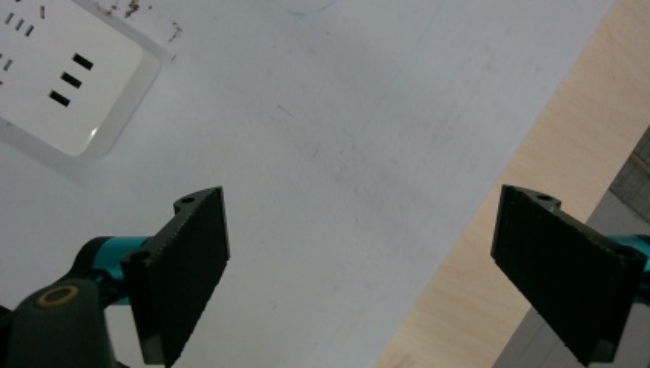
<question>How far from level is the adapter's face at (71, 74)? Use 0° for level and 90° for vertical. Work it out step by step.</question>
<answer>Normal (right, down, forward): [0.12, 0.09, -0.99]
Up: [0.12, 0.10, -0.99]
Result: 1°</answer>
